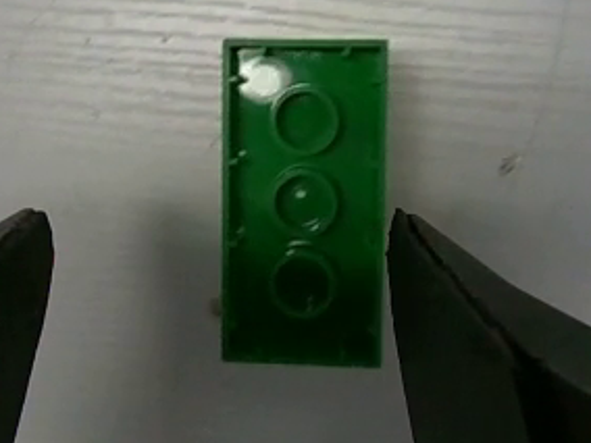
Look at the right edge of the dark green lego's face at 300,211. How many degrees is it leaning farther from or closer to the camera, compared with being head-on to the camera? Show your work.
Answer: Normal (right, down, forward): (-0.05, 0.17, -0.98)
Result: 2° closer.
